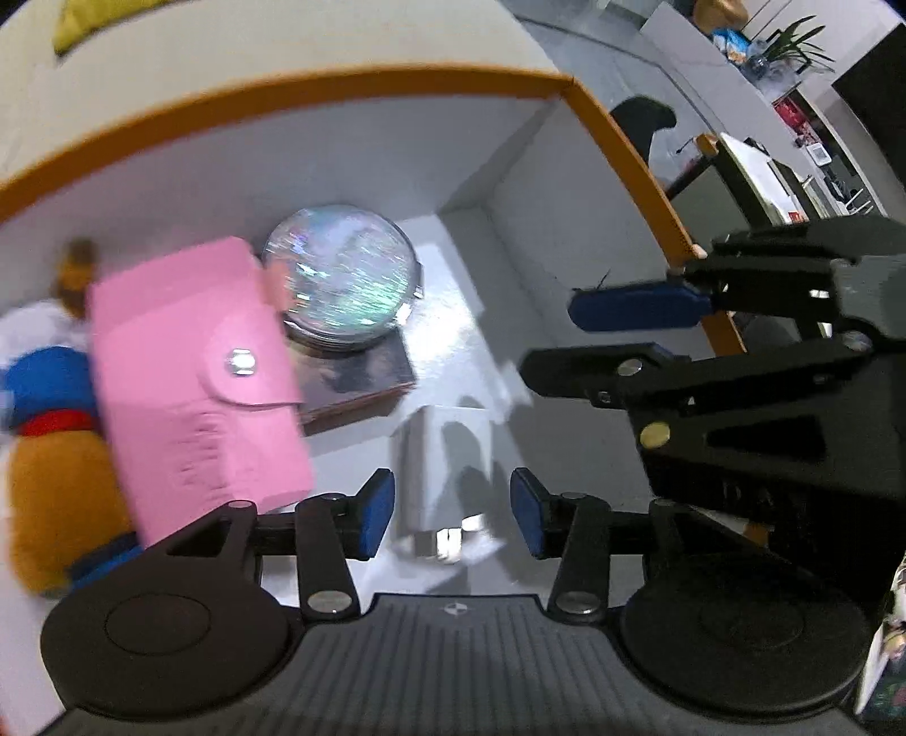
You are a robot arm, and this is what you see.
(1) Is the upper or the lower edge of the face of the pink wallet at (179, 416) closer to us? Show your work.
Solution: Normal (right, down, forward): x=0.38, y=-0.30, z=-0.88
Result: the lower edge
